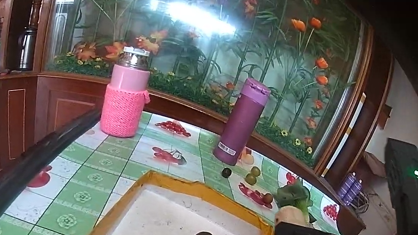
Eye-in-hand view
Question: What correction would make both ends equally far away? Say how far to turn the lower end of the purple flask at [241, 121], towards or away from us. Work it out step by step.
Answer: Ends: lower [222, 162]; upper [258, 81]
Axis, upper to lower (right, down, forward): [-0.39, 0.91, 0.17]
Result: turn it towards us by 7°

